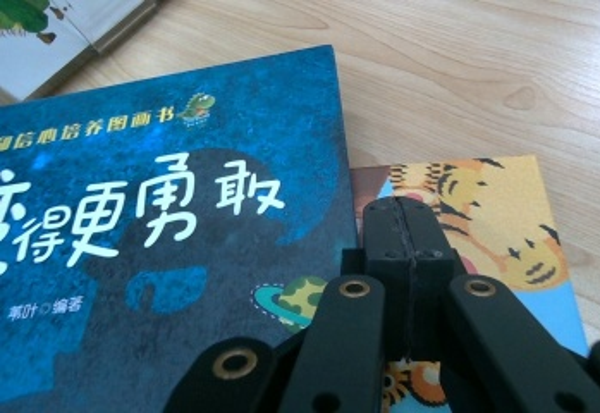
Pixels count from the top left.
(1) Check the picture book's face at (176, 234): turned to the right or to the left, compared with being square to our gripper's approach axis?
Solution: To the left
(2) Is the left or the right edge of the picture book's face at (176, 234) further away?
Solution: The left edge
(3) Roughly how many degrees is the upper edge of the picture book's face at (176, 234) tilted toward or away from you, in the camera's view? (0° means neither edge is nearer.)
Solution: 27° away from me
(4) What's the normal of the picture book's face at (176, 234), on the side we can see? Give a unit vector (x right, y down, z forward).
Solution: x=-0.25, y=-0.45, z=-0.86
